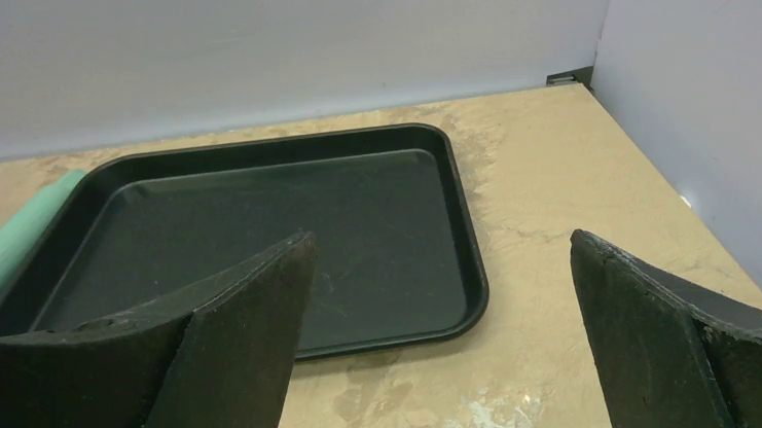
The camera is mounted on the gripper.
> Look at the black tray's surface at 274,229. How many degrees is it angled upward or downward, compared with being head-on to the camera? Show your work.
Normal (right, down, forward): (-0.13, -0.70, -0.70)
Result: up by 45 degrees
